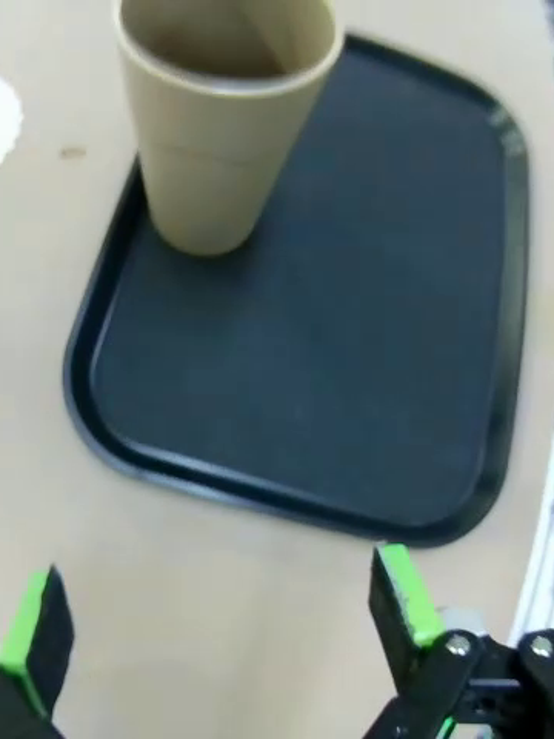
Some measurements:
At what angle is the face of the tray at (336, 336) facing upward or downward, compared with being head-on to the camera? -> 16° up
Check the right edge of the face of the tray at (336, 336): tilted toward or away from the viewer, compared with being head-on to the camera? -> away
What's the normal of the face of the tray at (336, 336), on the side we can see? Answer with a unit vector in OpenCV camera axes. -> [0.18, -0.21, -0.96]
